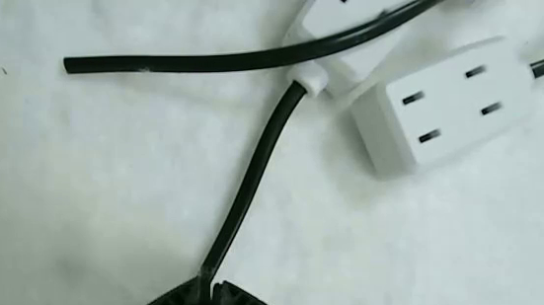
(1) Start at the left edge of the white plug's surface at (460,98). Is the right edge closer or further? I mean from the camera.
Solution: Further
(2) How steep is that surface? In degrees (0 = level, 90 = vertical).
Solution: 2°
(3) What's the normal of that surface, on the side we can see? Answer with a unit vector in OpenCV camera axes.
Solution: [0.21, -0.23, -0.95]
